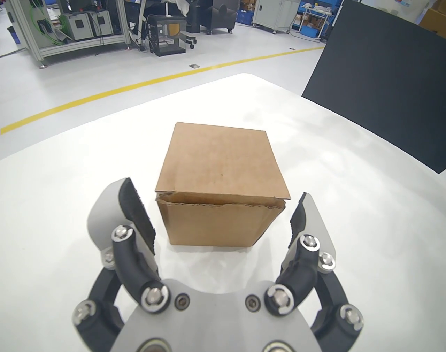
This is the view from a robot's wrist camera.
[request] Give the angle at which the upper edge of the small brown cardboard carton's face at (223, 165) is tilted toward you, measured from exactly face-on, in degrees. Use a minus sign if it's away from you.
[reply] -47
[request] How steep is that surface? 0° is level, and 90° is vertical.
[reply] 3°
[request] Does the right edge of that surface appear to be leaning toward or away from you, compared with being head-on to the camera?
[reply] Away from me
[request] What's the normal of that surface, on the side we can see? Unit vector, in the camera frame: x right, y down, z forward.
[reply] (0.13, -0.69, -0.72)
